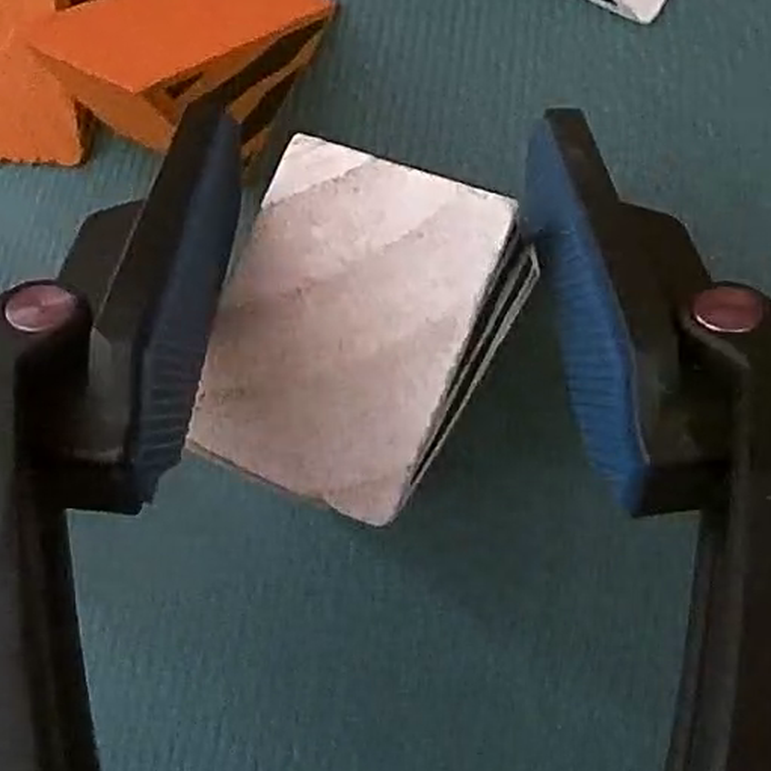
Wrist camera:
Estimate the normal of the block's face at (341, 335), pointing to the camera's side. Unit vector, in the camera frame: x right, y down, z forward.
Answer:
(-0.23, -0.10, -0.97)
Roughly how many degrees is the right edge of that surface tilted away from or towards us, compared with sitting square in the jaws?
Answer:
14° towards
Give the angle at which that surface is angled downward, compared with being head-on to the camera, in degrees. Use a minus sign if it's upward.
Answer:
-9
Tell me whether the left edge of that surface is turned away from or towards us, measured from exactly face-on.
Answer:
away
